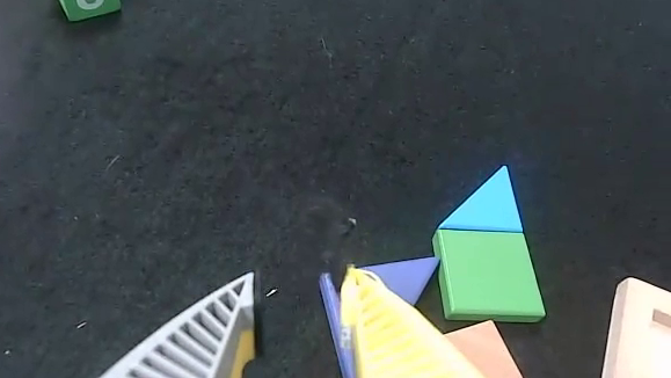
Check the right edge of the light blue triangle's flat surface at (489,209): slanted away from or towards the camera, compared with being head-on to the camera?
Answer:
Away from the camera.
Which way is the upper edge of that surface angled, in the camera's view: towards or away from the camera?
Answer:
Away from the camera.
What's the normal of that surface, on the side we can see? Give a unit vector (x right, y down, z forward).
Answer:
[0.11, -0.59, -0.80]
